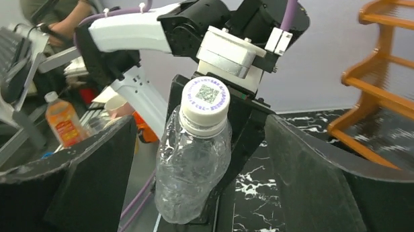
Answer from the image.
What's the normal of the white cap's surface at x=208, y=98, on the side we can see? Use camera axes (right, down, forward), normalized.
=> (0.11, -0.51, -0.85)
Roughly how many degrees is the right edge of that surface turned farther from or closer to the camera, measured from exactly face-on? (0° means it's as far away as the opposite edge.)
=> 8 degrees farther from the camera
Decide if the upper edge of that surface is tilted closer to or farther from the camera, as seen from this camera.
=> farther from the camera
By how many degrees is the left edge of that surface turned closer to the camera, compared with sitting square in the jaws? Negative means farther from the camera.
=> 6
